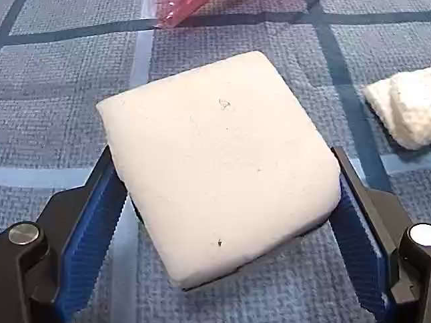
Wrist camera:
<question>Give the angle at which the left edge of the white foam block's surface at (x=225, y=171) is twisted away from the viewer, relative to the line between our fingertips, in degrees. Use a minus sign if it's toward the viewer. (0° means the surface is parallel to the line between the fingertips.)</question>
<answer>-1</answer>
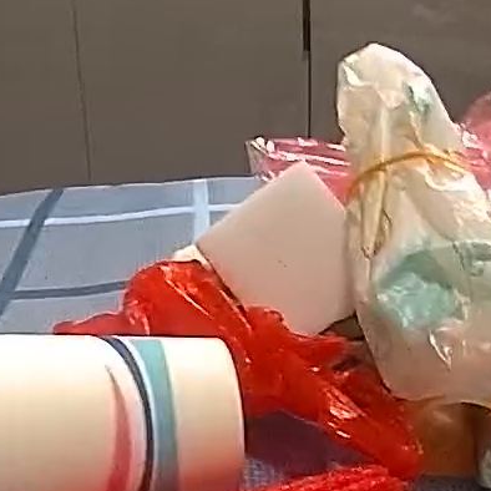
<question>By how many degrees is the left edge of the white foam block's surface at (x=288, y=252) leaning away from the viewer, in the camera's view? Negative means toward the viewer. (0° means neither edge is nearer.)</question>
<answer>0</answer>
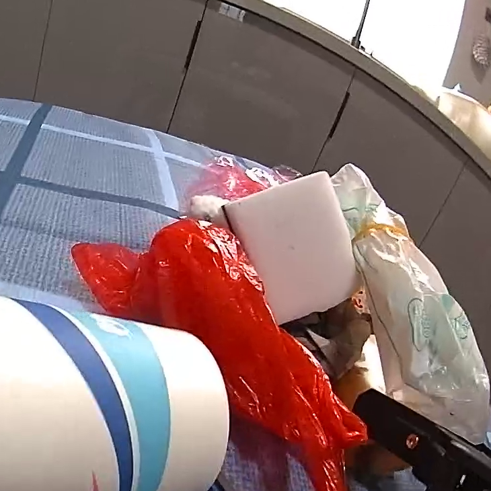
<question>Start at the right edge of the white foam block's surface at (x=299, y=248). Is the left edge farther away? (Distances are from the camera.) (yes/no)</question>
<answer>no</answer>
